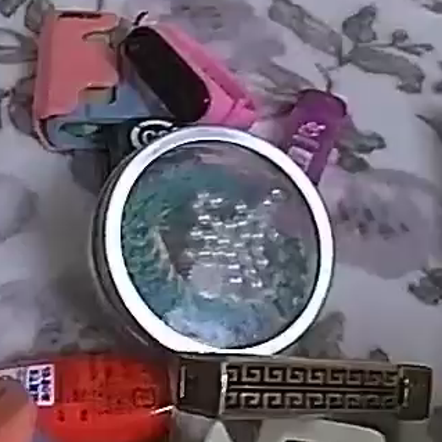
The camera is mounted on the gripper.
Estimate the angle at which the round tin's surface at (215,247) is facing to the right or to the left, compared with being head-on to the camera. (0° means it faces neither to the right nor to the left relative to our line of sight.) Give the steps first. Normal (right, down, forward): (0.28, -0.32, -0.90)
Result: right by 17 degrees
